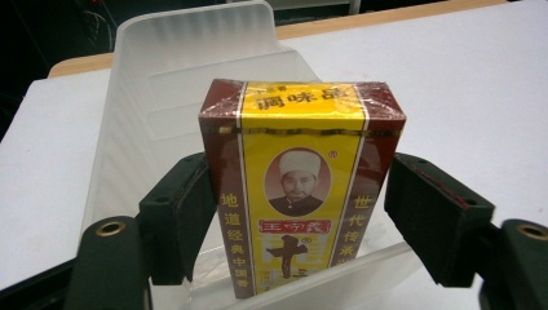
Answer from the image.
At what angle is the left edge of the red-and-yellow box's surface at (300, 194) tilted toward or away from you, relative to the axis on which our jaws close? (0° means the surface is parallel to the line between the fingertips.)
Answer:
0 deg
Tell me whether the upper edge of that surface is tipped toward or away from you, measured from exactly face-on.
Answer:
toward me
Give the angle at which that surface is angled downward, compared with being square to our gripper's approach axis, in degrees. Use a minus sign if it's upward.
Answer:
16
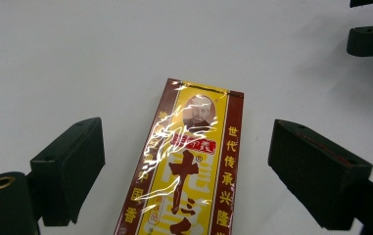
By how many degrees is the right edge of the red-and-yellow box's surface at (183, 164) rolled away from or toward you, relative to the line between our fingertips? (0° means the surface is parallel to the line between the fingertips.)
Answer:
0 deg
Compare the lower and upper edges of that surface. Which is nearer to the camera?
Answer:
the lower edge
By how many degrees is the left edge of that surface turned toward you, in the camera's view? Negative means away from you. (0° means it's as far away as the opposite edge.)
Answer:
5
